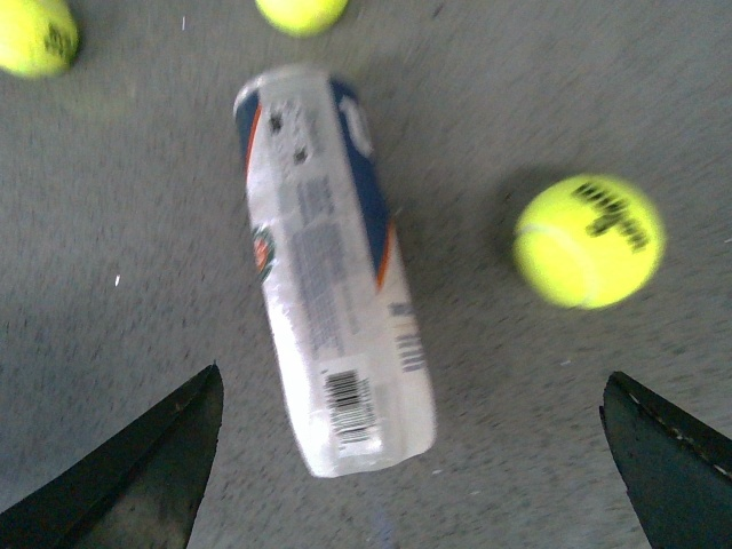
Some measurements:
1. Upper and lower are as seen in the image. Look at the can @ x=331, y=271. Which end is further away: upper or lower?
Upper.
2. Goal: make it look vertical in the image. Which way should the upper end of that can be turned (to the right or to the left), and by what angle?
Turn it 12 deg right.
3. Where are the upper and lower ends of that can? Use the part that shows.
x=288, y=66 and x=373, y=470
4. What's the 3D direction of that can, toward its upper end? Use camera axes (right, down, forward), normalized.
[-0.22, -0.95, 0.20]
